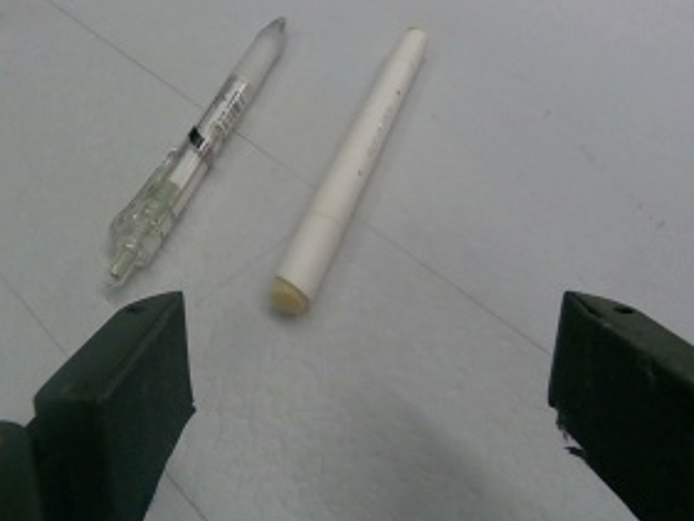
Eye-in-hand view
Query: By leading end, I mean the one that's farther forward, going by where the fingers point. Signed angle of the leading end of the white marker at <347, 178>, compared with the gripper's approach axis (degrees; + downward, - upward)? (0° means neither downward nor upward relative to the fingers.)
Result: -35
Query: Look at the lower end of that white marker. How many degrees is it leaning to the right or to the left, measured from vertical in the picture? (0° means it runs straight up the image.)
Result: left by 27 degrees
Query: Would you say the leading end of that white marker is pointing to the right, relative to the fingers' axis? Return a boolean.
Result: true
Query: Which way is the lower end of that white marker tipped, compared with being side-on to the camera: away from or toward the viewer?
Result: toward
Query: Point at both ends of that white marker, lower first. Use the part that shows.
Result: <281, 310> and <421, 30>
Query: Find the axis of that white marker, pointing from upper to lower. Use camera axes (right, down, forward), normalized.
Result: x=-0.31, y=0.71, z=-0.63
